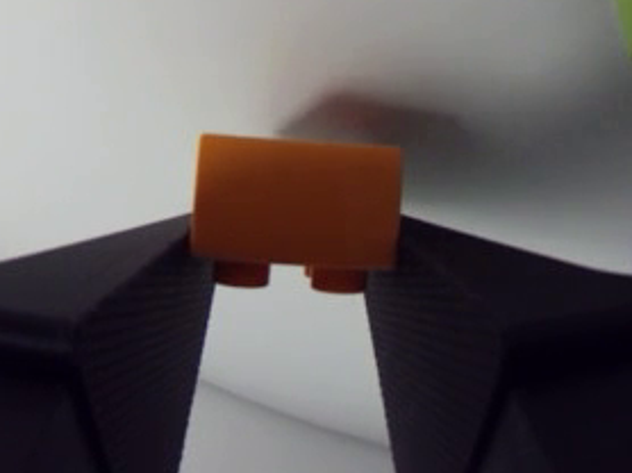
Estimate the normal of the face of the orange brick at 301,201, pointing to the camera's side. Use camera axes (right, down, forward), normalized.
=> [0.09, 0.14, -0.99]
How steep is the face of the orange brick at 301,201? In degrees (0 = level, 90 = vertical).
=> 59 deg
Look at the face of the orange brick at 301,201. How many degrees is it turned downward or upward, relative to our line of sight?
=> 4 deg downward
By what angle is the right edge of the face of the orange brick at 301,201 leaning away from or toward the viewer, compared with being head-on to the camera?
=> 3 deg away from the viewer
